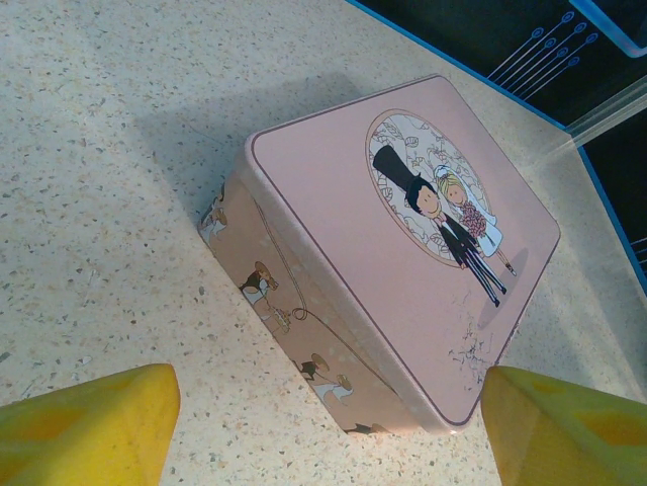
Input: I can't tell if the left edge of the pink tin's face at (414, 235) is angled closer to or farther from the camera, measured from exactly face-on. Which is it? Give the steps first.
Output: Normal (right, down, forward): x=0.53, y=-0.41, z=-0.74
Result: Closer
